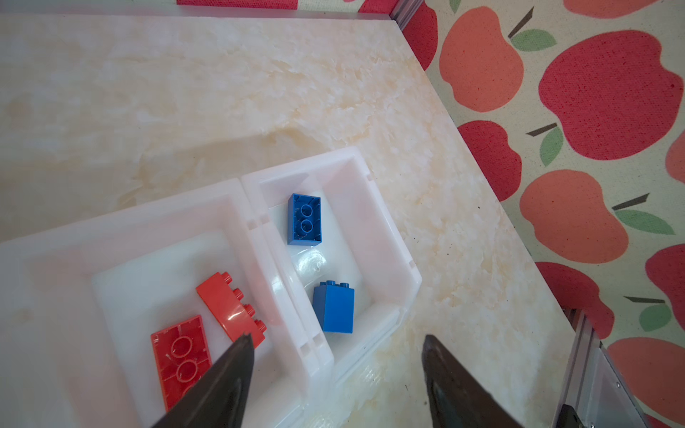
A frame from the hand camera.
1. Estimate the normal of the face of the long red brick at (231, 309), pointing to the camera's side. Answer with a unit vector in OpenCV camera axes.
(0.46, -0.30, -0.83)
